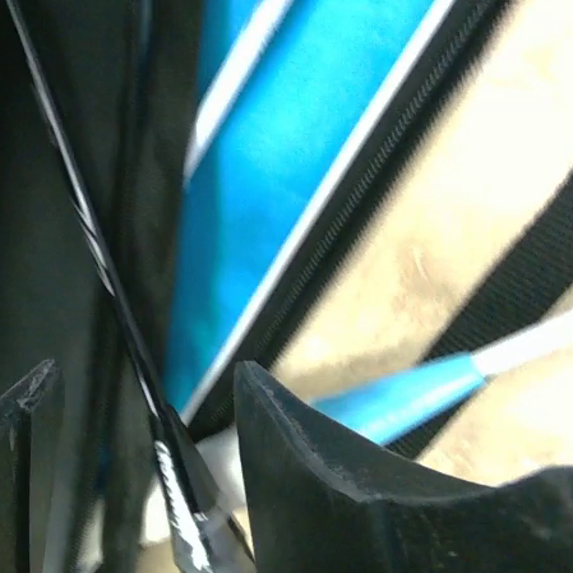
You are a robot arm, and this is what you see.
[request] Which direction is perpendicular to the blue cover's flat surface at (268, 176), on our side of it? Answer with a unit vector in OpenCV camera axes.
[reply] (-0.27, 0.25, -0.93)
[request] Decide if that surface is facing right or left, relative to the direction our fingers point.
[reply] left
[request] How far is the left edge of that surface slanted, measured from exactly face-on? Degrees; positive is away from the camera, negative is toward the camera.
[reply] 17
